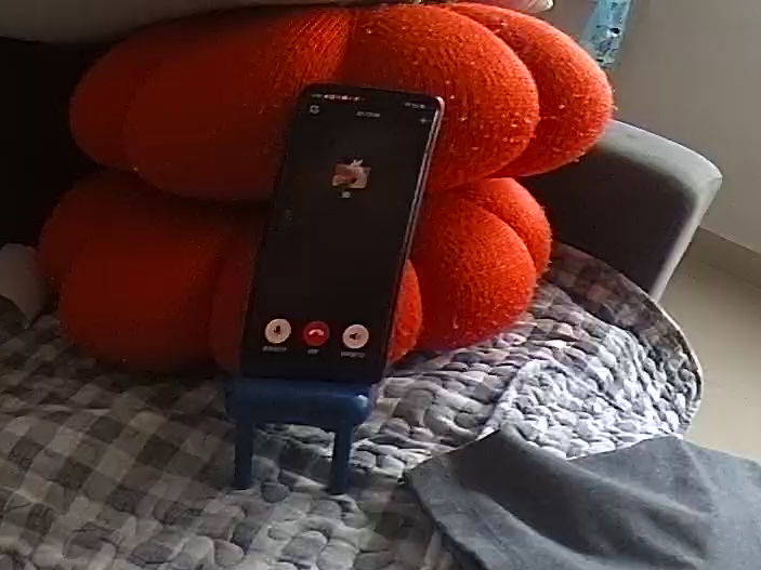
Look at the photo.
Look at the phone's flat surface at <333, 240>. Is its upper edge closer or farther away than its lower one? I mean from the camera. farther away
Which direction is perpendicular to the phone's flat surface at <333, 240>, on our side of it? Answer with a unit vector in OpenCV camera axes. [0.06, -0.17, -0.98]
